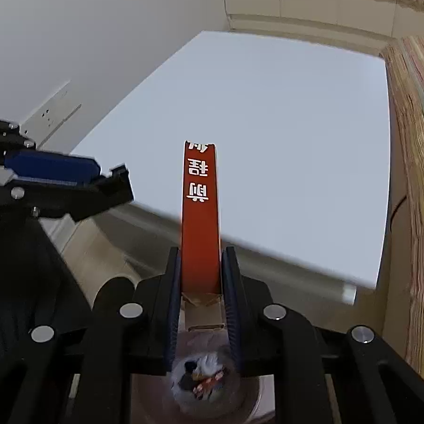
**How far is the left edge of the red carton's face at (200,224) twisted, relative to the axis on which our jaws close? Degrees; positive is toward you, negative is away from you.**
5

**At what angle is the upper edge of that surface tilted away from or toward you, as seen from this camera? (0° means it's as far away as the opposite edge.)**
away by 26°

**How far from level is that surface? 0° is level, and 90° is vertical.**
15°

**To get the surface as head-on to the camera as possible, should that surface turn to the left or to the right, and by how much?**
turn it left by 6°

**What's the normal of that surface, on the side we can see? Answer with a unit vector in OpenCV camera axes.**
[0.13, -0.47, -0.87]

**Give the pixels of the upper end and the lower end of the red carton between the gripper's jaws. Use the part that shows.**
(199,141) and (202,304)

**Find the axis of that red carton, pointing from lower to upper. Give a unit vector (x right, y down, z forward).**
[-0.04, -0.88, 0.47]

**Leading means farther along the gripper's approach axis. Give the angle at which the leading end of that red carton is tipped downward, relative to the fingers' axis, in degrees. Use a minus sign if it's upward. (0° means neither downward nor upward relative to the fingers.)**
-42

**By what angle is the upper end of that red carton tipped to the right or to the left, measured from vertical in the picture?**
left by 1°

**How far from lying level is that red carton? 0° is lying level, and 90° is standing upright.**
6°

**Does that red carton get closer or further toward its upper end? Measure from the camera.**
further

